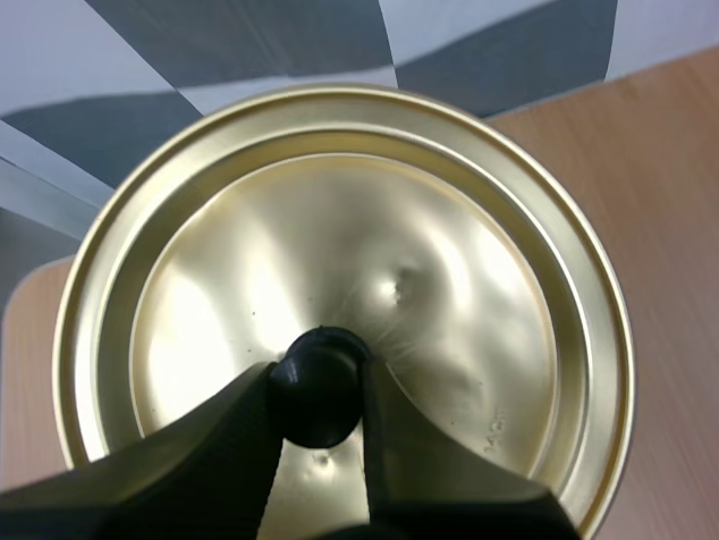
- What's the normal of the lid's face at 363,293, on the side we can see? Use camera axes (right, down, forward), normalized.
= (-0.09, -0.03, -1.00)
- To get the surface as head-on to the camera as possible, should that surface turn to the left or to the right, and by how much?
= Turn it right by 5 deg
